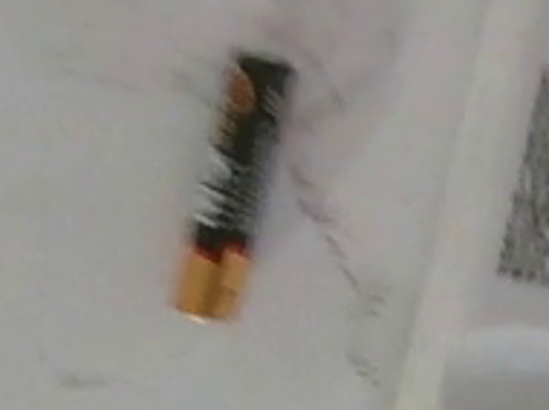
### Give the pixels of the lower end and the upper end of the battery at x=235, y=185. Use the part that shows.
x=206, y=318 and x=264, y=55

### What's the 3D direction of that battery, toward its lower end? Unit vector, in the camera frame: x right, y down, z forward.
[-0.21, 0.97, 0.14]

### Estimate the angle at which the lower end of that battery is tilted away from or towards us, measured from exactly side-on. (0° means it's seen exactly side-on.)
8° away

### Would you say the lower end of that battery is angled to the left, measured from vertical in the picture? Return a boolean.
True

